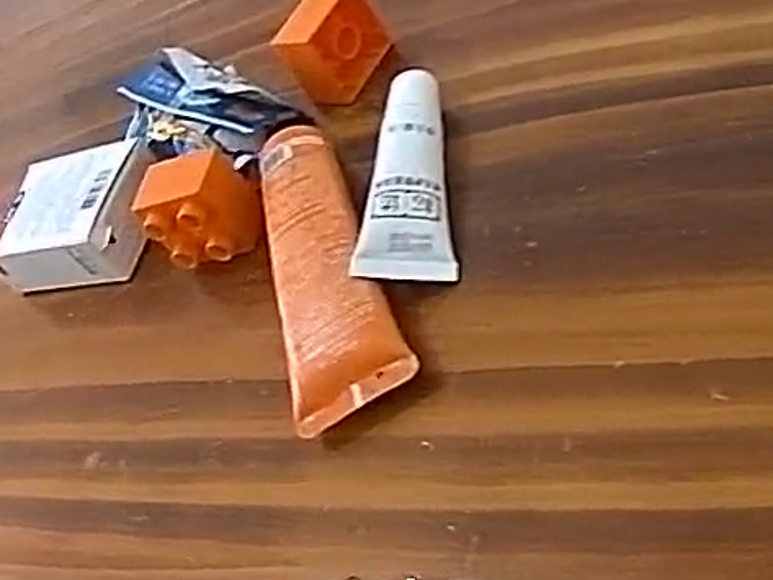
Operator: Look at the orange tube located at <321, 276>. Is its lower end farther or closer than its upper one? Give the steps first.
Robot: Ends: lower <361, 423>; upper <288, 127>
Axis, upper to lower (right, down, forward): x=0.24, y=0.77, z=-0.60
Result: closer
